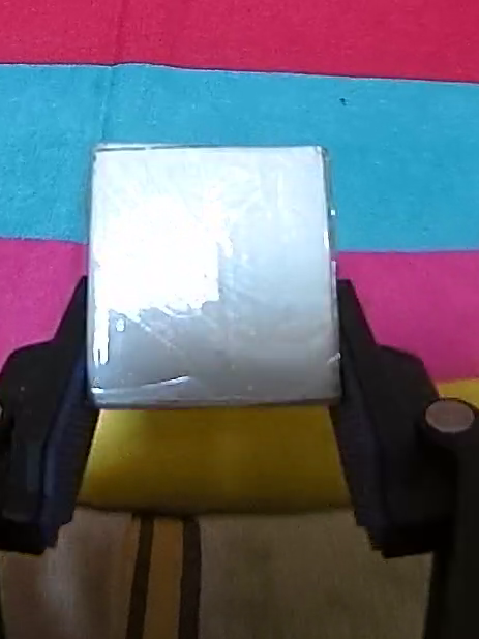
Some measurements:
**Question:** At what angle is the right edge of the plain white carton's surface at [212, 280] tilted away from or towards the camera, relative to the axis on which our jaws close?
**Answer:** 1° towards

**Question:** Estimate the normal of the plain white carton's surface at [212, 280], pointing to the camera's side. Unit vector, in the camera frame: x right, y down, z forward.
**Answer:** [0.02, -0.07, -1.00]

